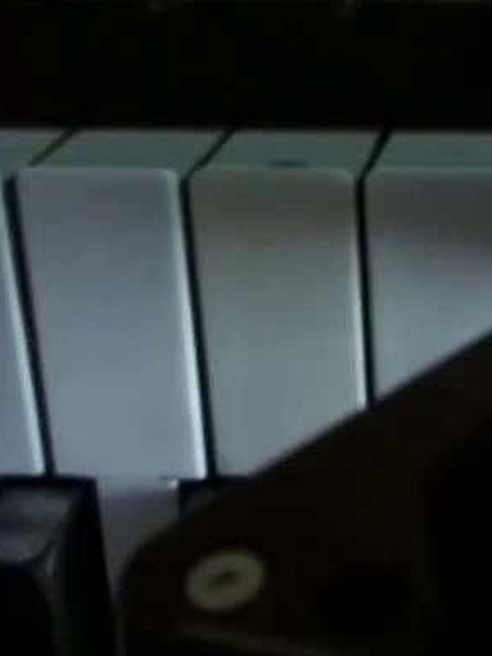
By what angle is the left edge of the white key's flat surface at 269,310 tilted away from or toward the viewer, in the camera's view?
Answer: 15° away from the viewer.
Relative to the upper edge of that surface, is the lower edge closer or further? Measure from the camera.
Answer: Further.
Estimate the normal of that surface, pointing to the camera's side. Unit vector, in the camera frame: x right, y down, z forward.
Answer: (-0.25, 0.46, -0.85)
